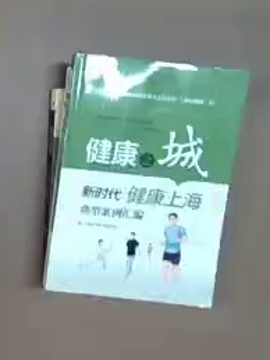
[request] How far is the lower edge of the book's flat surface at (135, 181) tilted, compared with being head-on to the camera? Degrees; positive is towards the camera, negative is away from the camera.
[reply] -5
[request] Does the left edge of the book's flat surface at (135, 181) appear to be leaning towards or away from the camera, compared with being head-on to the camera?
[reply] Towards
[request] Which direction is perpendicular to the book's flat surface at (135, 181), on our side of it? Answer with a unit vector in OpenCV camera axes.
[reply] [0.30, 0.08, -0.95]
